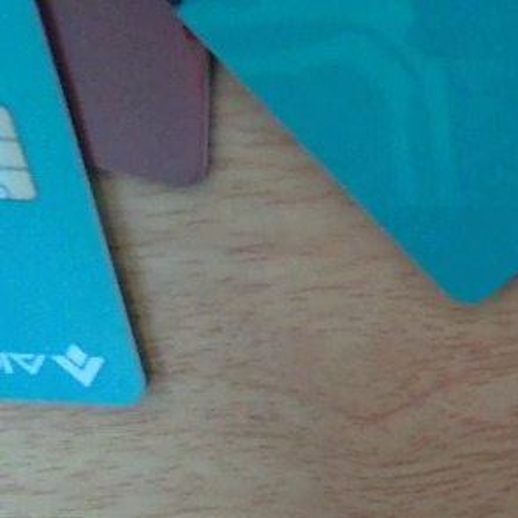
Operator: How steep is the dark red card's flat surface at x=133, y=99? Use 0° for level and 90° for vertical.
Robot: 2 deg
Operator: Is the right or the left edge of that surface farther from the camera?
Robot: the left edge
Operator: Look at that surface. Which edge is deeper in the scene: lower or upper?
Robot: the lower edge
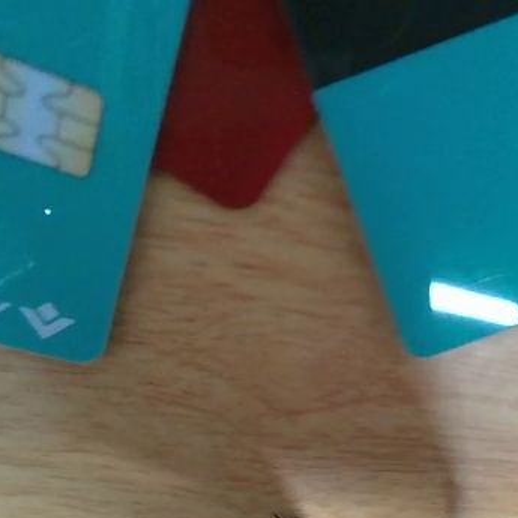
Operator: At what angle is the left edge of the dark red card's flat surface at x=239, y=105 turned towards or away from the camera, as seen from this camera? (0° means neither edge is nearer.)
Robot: away from the camera by 2 deg
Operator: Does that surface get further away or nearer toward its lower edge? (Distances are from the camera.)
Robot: further away
